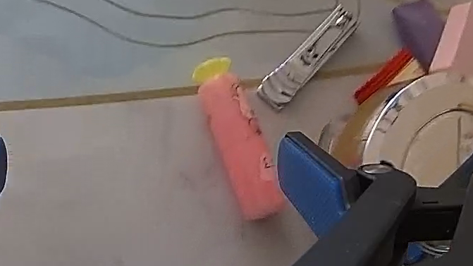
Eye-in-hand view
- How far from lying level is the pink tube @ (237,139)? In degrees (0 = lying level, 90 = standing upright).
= 0°
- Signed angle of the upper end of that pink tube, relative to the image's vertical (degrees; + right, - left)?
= -22
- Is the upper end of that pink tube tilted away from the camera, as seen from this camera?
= Yes
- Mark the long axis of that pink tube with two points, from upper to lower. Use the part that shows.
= (204,61) and (268,216)
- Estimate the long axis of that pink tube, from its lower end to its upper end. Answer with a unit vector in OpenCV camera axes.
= x=-0.37, y=-0.89, z=0.25
